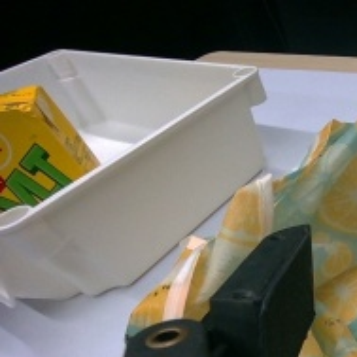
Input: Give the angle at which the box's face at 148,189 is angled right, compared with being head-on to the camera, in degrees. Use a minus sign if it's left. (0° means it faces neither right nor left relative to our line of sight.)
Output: 38
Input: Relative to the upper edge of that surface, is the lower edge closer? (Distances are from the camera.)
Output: No
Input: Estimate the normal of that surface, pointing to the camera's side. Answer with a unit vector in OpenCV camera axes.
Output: (0.63, 0.27, -0.73)
